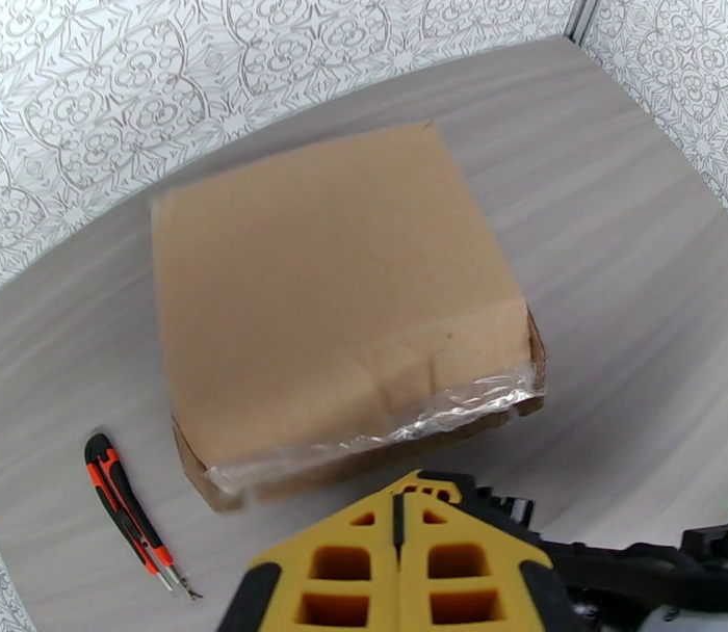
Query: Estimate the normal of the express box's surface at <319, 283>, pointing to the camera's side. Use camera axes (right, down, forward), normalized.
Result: x=-0.03, y=-0.35, z=-0.94
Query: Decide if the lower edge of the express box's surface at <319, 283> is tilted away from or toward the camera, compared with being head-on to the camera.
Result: toward the camera
